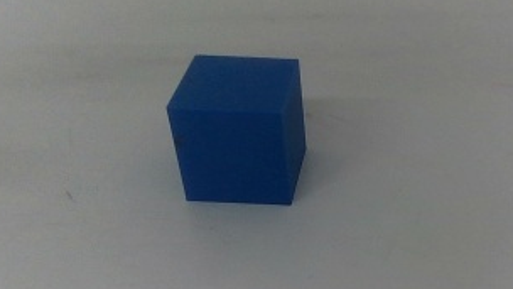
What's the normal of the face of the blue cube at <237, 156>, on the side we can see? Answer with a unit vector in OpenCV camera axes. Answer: (-0.15, 0.59, -0.79)
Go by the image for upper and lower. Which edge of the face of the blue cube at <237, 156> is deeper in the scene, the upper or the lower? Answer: Lower
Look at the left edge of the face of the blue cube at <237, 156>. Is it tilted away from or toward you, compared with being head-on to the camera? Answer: Away
